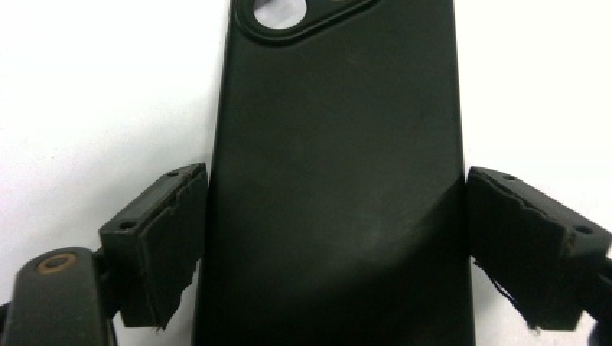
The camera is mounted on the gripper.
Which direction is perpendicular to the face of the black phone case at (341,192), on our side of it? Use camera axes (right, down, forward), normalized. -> (0.00, -0.14, -0.99)
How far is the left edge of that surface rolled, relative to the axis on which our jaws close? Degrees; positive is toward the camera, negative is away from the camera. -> 0
